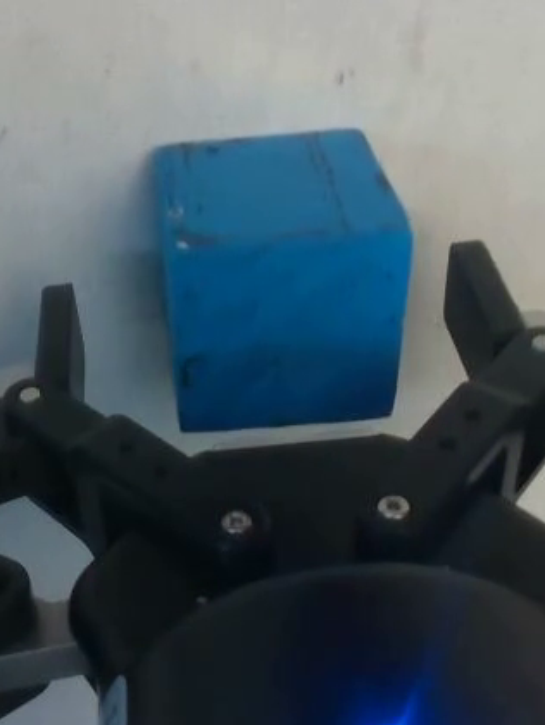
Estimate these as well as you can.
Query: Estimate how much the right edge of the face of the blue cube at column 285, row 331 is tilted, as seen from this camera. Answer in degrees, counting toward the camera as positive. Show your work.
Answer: Normal (right, down, forward): (0.13, 0.57, -0.81)
Result: -9
